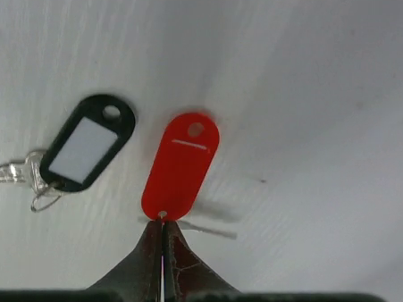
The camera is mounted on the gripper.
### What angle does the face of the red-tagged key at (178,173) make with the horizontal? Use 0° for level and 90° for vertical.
12°

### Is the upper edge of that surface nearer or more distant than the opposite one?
Nearer

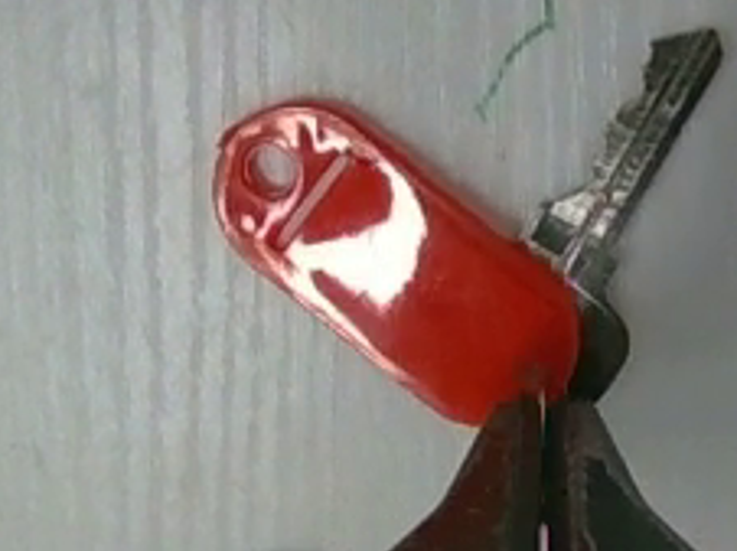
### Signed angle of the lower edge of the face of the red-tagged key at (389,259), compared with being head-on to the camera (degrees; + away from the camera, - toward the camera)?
16

